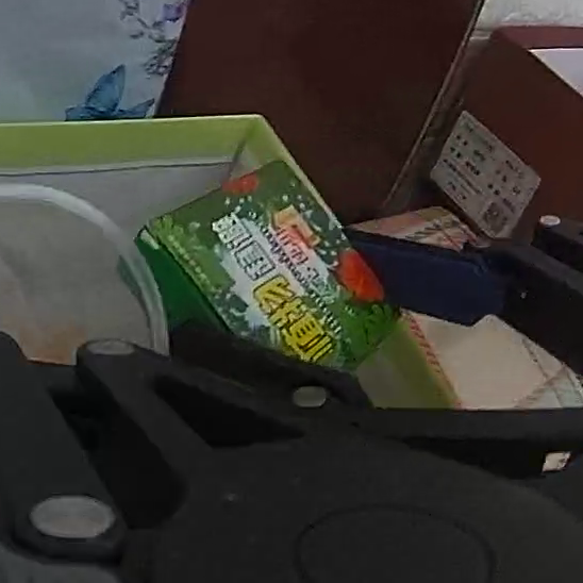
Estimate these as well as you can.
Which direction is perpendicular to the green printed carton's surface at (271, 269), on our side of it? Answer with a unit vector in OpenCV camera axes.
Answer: x=0.54, y=-0.44, z=-0.72
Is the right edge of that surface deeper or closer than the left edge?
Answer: deeper
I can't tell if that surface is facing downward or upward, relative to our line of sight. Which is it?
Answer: up
